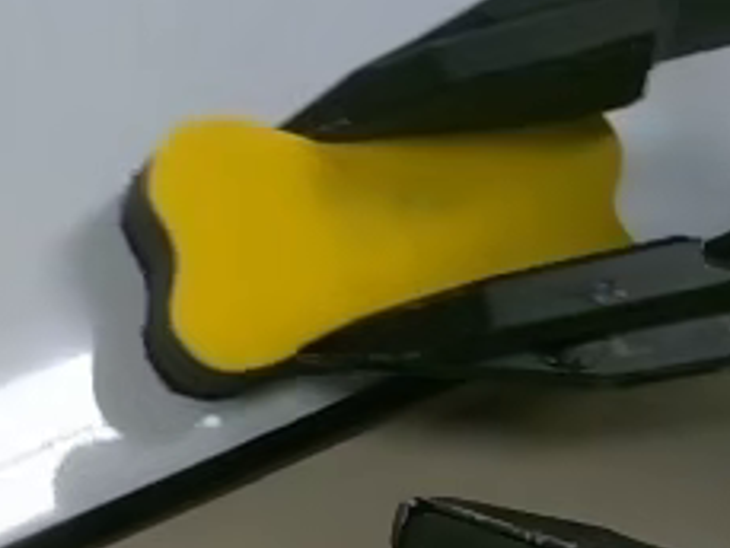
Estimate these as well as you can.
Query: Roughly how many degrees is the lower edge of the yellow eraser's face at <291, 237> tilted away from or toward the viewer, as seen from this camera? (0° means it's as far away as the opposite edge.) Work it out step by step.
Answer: Normal (right, down, forward): [0.36, -0.31, -0.88]
Result: toward by 21°
